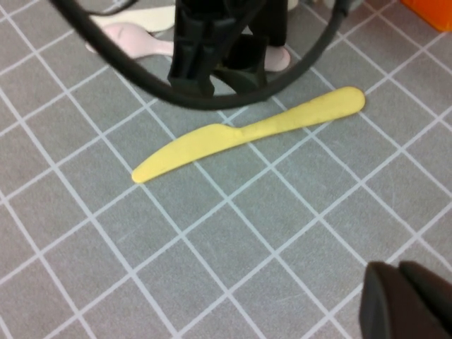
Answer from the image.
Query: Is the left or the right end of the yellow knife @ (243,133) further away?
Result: right
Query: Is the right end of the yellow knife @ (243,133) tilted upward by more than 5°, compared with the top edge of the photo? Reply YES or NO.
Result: YES
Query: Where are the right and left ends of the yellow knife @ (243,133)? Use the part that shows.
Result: (364,96) and (128,168)
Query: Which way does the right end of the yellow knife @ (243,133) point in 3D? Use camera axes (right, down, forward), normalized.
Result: x=0.95, y=-0.30, z=0.09
